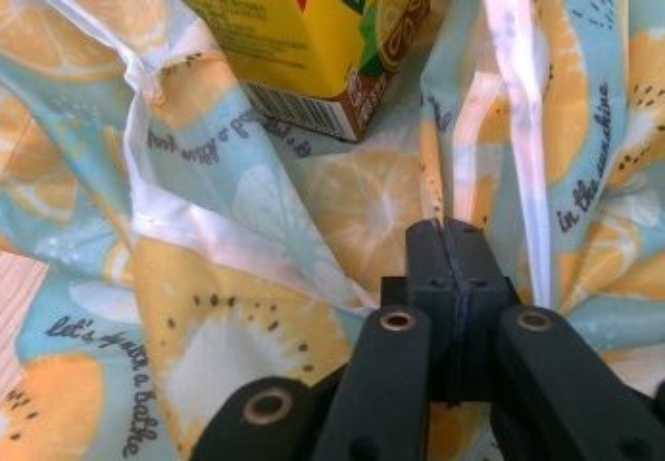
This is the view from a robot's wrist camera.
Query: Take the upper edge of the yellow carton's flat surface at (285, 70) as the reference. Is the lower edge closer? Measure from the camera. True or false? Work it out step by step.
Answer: Normal (right, down, forward): [-0.39, 0.89, -0.25]
Result: False.
